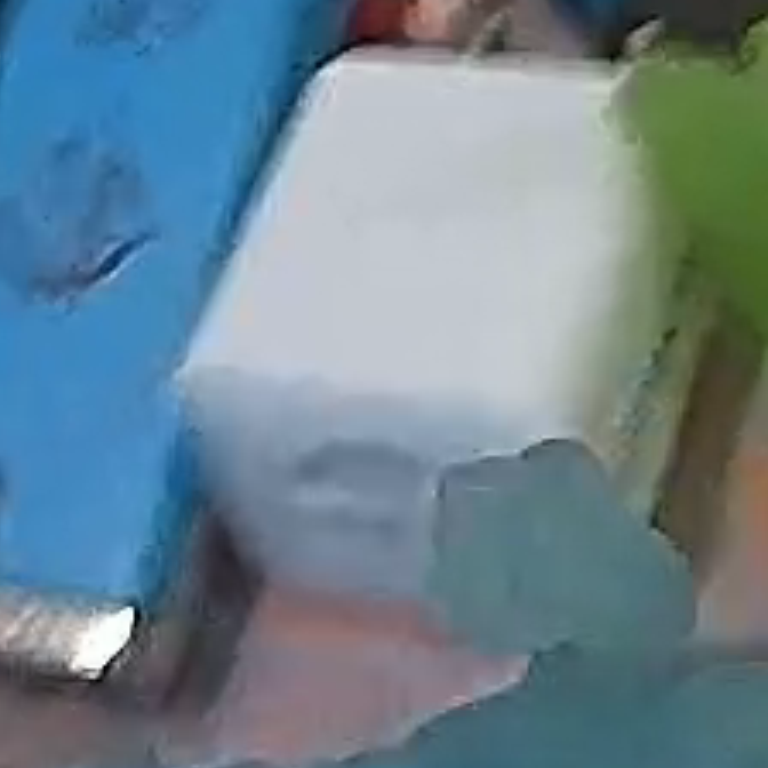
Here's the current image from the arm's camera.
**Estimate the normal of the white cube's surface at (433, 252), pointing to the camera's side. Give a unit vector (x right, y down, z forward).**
x=-0.26, y=-0.54, z=-0.80

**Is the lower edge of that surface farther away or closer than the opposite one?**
closer

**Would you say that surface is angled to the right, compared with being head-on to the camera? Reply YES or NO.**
NO

